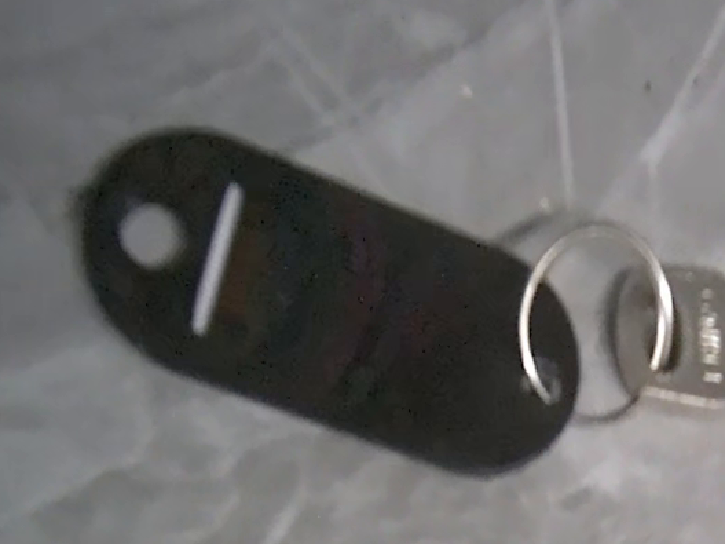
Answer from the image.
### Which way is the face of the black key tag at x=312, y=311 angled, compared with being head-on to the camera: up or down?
up

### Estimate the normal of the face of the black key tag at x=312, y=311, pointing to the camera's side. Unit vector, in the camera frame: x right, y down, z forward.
(0.00, -0.49, -0.87)

